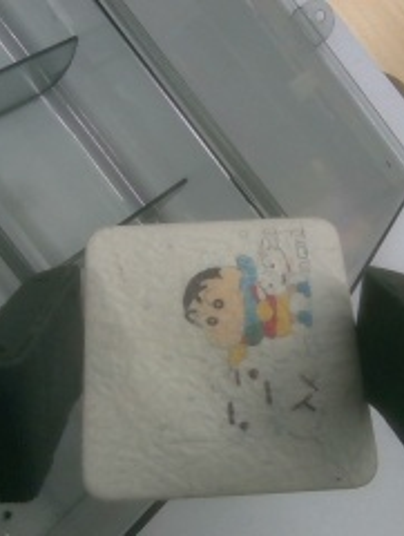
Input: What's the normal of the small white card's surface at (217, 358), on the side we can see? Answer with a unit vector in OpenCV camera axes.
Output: [0.06, -0.30, -0.95]
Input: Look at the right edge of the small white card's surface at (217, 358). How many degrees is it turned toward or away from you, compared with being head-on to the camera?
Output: Away from me by 5°
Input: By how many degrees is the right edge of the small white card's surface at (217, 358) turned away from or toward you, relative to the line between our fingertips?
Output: 0°
